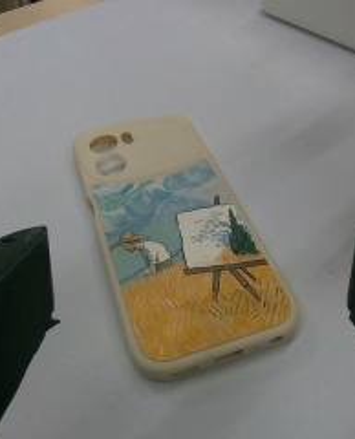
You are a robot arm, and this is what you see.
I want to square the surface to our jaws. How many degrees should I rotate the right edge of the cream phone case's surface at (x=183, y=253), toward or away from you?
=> turn it 1 deg toward me
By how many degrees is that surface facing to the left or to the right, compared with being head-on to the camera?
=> 3 deg right
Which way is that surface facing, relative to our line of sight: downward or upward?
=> up
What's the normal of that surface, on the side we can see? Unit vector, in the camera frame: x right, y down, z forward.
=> [0.03, -0.66, -0.75]
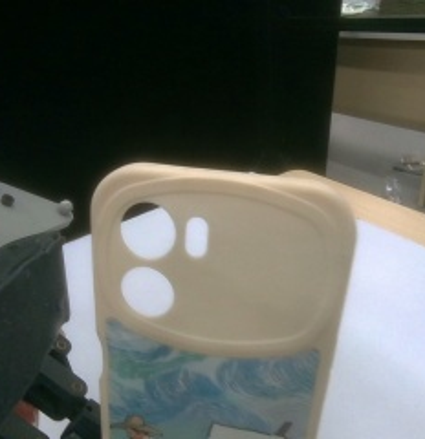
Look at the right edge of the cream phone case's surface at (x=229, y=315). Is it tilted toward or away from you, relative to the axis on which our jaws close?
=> toward
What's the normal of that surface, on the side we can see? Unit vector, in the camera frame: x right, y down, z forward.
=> [-0.15, 0.31, -0.94]
